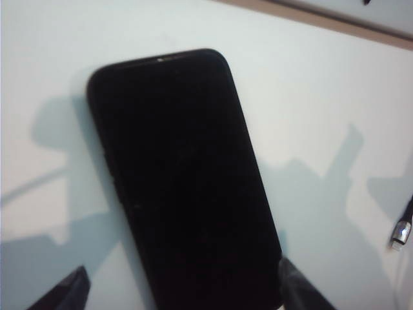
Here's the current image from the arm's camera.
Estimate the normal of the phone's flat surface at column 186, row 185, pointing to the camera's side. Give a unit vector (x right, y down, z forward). [0.45, -0.03, -0.89]
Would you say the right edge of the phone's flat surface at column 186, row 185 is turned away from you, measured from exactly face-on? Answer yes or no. Yes.
